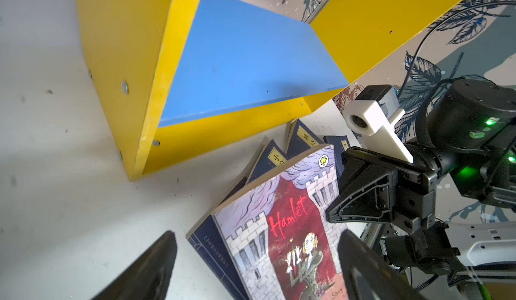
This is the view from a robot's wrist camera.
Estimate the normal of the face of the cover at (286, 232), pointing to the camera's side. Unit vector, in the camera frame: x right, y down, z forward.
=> x=0.45, y=0.16, z=-0.88
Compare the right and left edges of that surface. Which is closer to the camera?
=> left
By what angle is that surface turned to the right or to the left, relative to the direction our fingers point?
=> right by 28°
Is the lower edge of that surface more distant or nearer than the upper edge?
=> more distant
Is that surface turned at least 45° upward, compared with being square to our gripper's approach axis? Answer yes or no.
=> no
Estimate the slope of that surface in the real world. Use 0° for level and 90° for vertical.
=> 35°
